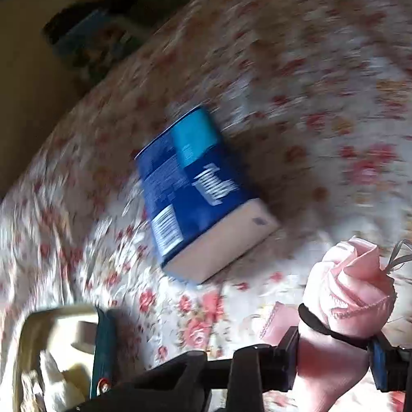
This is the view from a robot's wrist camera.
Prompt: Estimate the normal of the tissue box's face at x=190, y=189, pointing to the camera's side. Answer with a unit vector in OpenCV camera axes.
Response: [-0.53, -0.46, -0.71]

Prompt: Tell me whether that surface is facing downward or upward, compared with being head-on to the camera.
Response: upward

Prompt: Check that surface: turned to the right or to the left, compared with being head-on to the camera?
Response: to the left

